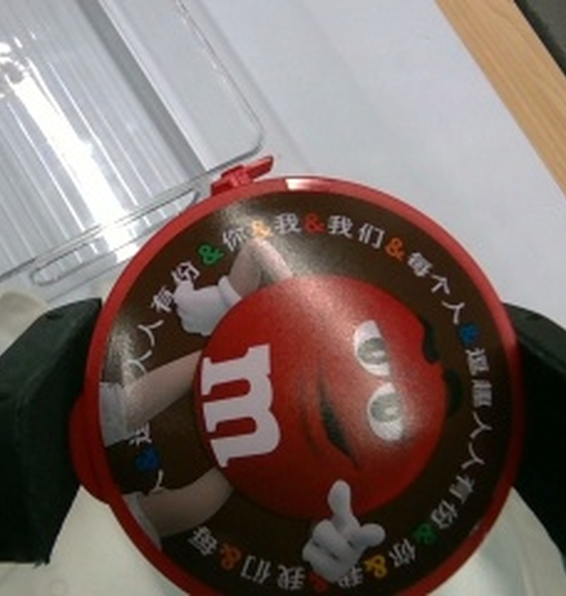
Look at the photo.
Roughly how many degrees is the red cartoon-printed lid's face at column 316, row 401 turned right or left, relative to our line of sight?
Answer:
10 degrees right.
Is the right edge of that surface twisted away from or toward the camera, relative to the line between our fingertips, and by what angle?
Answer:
2 degrees away from the camera.
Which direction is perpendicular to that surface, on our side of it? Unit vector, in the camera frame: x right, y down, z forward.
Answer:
x=0.12, y=-0.05, z=-0.99
